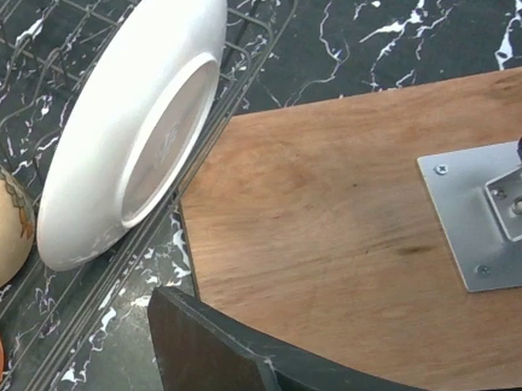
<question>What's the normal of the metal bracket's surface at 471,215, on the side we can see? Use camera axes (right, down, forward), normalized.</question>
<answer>(0.20, -0.34, -0.92)</answer>
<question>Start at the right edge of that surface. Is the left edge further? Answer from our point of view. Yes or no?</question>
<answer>no</answer>
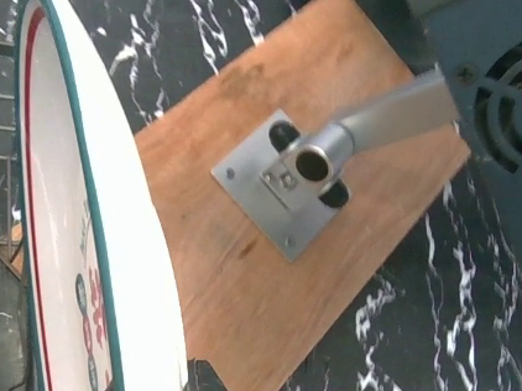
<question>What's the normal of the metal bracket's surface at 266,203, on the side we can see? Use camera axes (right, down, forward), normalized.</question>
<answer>(0.47, -0.35, -0.81)</answer>
